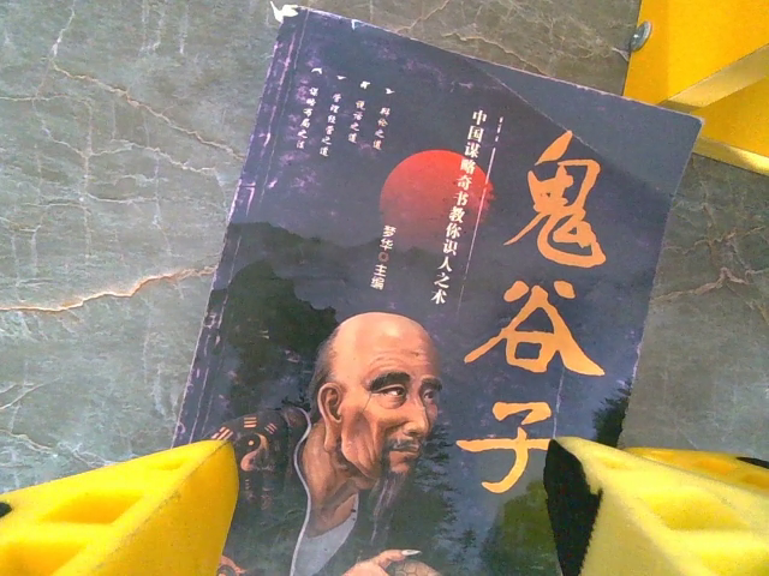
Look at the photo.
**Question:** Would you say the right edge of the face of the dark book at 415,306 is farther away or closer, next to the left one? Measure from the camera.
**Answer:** farther away

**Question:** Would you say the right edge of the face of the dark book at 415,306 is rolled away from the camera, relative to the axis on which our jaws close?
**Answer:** yes

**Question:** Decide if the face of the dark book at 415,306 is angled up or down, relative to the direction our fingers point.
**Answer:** up

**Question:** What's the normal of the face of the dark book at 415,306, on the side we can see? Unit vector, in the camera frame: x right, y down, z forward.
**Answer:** [0.15, -0.01, -0.99]

